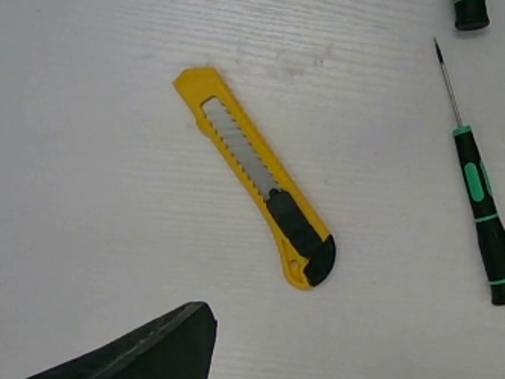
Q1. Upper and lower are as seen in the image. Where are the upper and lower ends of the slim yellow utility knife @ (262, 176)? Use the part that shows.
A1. (190, 67) and (329, 277)

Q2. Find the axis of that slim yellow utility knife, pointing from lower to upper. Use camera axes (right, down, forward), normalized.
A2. [-0.54, -0.83, 0.13]

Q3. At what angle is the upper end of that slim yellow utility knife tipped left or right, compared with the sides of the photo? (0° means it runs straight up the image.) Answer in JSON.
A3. {"direction": "left", "degrees": 34}

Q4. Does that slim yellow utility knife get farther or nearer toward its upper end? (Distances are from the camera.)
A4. Farther.

